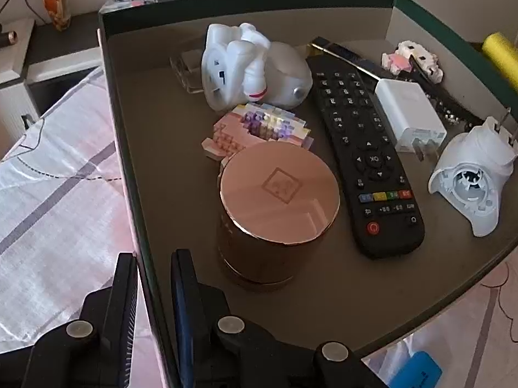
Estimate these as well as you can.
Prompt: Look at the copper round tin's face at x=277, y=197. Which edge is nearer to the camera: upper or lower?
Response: lower

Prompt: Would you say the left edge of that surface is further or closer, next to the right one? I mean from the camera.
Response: closer

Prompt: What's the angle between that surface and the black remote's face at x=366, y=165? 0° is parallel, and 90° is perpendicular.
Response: 2°

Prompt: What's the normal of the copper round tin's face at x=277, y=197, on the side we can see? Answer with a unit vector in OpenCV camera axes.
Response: x=0.15, y=-0.52, z=-0.84

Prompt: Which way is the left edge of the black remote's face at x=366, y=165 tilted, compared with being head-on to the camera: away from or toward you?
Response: toward

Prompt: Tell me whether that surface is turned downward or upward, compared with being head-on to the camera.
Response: up

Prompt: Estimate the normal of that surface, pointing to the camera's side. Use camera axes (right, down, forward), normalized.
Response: x=0.11, y=-0.51, z=-0.85

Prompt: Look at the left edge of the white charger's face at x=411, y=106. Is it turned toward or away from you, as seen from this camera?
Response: toward

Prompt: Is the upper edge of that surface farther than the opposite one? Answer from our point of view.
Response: yes

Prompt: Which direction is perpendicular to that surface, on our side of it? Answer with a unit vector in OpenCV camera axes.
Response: x=0.11, y=-0.54, z=-0.83

